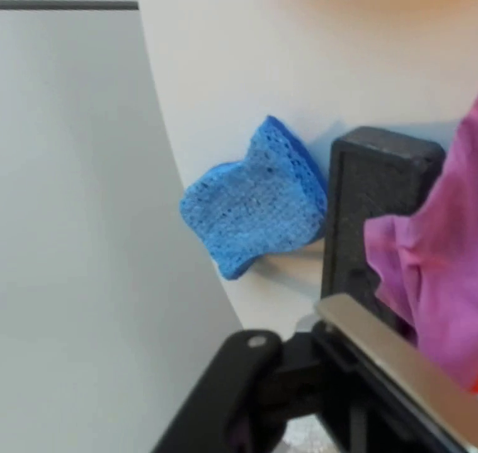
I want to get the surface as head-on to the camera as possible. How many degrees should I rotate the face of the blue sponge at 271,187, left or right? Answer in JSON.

{"turn": "right", "degrees": 45}

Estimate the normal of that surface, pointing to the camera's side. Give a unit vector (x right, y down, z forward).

(-0.72, 0.36, -0.60)

